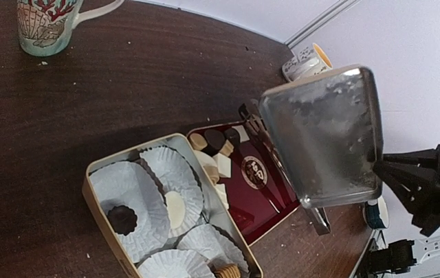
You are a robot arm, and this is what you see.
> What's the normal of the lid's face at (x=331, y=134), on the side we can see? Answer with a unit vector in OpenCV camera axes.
(-0.33, 0.56, -0.76)
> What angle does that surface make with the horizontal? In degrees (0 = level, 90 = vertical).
86°.
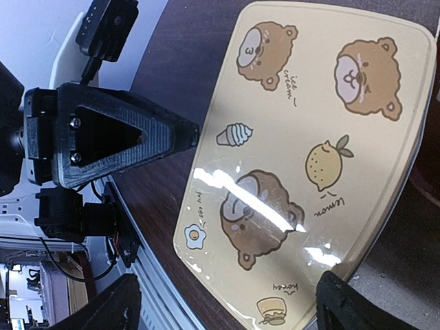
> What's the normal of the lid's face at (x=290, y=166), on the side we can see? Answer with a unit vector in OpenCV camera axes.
(-0.70, -0.04, -0.71)
